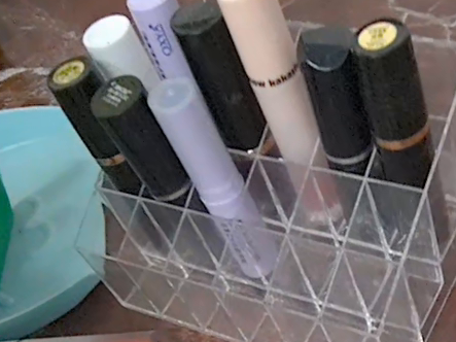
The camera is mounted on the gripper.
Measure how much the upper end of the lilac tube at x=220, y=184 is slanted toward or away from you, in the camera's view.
30° toward
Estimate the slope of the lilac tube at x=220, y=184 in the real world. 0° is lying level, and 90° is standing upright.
83°
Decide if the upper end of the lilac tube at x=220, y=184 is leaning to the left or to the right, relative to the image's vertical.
Left
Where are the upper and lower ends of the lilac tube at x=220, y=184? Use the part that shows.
x=166, y=81 and x=268, y=277
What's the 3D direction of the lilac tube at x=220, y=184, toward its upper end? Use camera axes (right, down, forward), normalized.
[-0.40, -0.78, -0.48]
